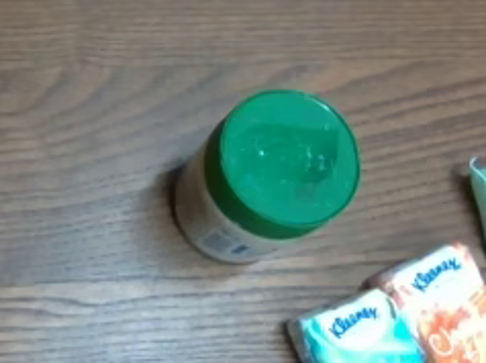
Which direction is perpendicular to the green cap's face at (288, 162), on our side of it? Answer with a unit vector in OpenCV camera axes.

x=0.33, y=-0.29, z=-0.90

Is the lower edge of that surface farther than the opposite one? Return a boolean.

False

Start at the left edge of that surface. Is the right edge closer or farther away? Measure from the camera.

Farther away.

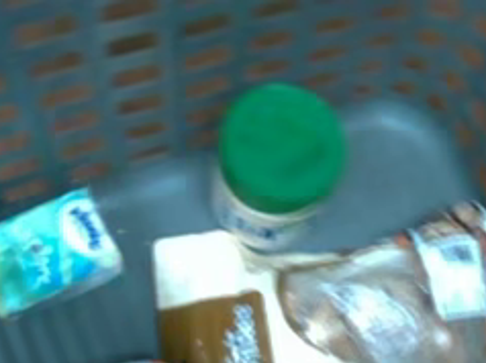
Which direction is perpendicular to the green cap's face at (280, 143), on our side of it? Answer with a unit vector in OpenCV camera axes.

x=0.08, y=-0.33, z=-0.94

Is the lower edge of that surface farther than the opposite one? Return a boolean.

False

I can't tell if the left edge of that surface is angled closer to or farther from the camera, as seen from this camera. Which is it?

Closer.

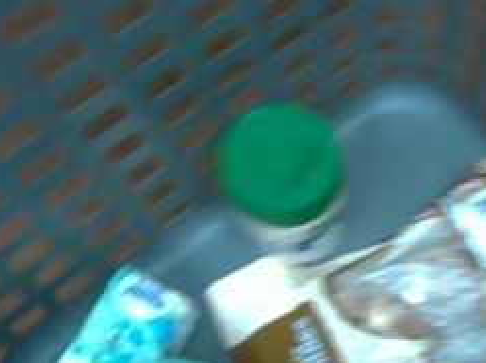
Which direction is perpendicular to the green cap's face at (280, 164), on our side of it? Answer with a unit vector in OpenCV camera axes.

x=-0.19, y=-0.36, z=-0.91

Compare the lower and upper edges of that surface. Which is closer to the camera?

Lower.

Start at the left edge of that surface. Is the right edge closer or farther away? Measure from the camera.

Closer.

